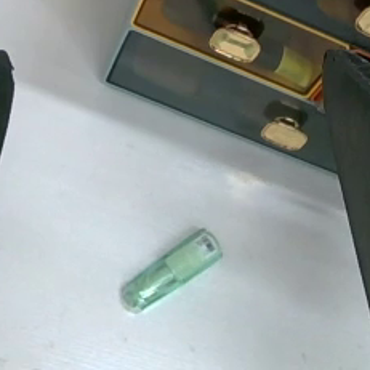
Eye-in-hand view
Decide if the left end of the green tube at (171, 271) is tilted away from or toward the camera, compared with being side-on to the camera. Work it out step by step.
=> Ends: left (123, 303); right (216, 240)
Axis, right to left (right, down, forward): [-0.76, 0.43, -0.49]
Result: Toward.
